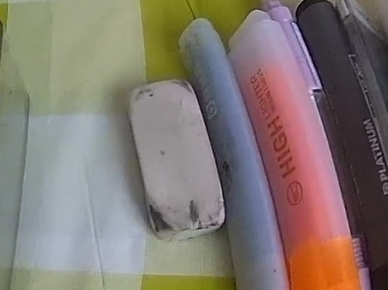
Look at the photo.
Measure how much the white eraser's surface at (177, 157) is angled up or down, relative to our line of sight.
23 degrees up.
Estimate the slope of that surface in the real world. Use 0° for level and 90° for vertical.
1 degree.
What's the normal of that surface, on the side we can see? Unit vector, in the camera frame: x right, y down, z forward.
[0.09, -0.41, -0.91]
